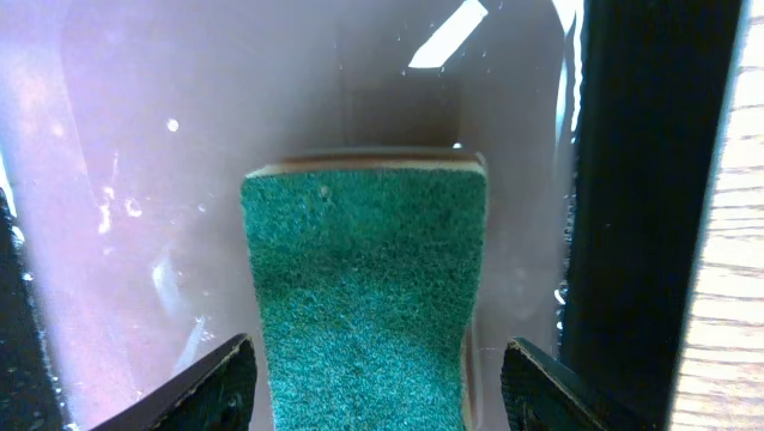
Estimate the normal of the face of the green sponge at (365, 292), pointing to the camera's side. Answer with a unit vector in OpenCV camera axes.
x=-0.07, y=0.26, z=-0.96
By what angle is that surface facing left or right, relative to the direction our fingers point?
5° left
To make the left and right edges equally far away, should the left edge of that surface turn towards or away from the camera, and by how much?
turn it 7° towards the camera
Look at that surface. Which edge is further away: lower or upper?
lower
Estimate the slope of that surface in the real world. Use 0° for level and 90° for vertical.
2°
